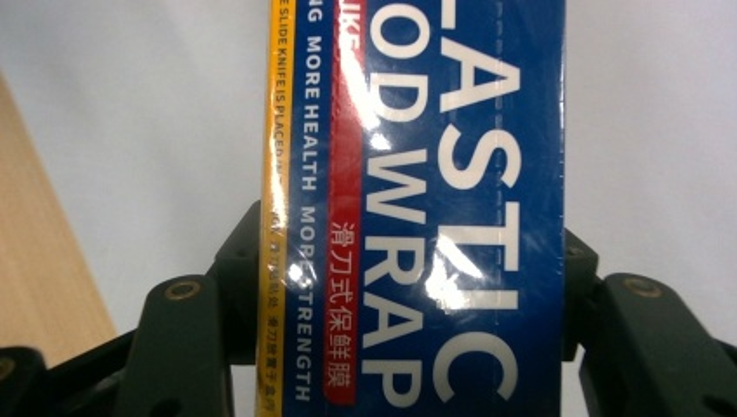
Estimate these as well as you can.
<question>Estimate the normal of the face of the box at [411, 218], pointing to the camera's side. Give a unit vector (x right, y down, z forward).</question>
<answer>[-0.02, -0.02, -1.00]</answer>
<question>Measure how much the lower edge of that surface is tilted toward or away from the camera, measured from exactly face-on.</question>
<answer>0 degrees</answer>
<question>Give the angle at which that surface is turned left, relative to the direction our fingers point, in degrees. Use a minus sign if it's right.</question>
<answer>2</answer>
